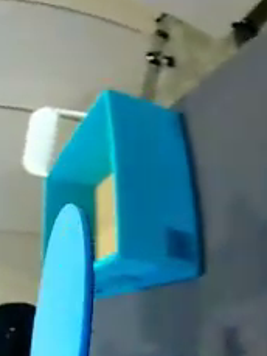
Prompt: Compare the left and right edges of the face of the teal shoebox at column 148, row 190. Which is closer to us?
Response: the left edge

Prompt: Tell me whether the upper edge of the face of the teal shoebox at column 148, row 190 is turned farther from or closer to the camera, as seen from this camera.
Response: farther

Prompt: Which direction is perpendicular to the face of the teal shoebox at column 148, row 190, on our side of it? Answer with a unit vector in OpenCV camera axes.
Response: (0.52, -0.43, -0.73)

